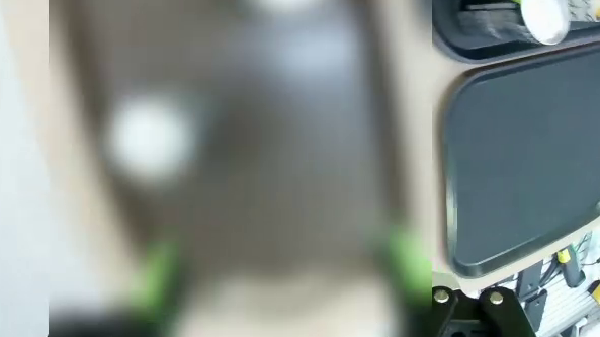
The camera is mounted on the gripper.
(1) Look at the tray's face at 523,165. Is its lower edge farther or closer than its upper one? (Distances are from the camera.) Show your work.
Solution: Normal (right, down, forward): (0.11, 0.35, -0.93)
Result: Farther
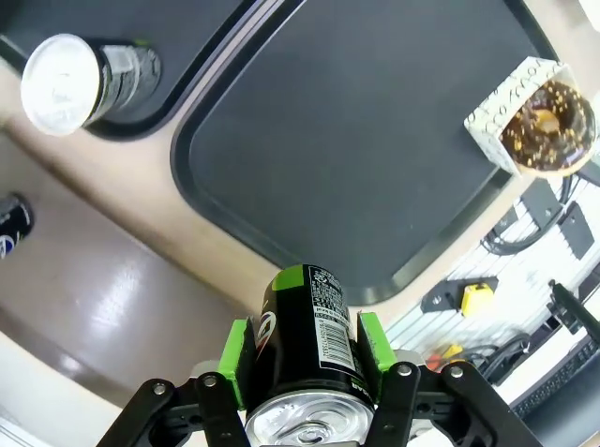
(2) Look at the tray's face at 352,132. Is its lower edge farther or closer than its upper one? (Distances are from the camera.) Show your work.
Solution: Normal (right, down, forward): (0.08, 0.45, -0.89)
Result: Farther
